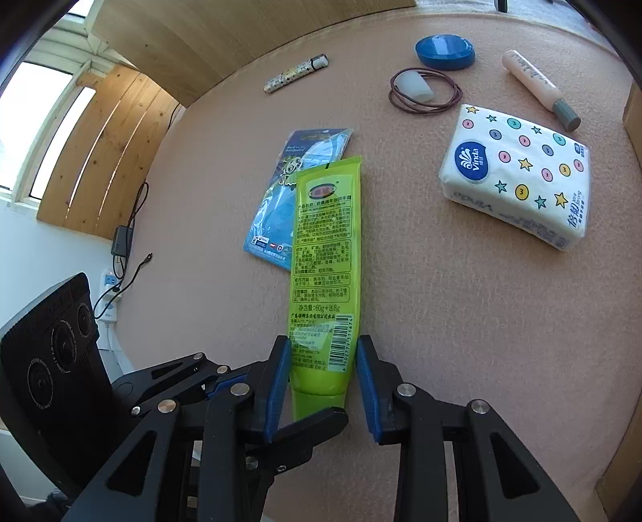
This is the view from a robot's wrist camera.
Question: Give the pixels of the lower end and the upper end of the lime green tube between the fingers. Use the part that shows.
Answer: (319, 421) and (329, 154)

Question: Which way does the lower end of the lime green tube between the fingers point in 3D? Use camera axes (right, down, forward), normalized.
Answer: [-0.04, 0.97, -0.25]

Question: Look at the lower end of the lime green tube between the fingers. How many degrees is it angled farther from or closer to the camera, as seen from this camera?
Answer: Closer by 11°

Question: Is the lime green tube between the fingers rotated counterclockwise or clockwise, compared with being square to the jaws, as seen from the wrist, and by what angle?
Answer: CW by 2°

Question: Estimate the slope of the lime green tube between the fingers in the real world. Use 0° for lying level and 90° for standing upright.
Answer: 1°

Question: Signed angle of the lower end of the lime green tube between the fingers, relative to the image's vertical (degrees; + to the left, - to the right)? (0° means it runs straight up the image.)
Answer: 2

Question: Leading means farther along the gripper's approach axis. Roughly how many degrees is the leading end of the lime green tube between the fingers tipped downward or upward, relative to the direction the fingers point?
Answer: Up by 65°

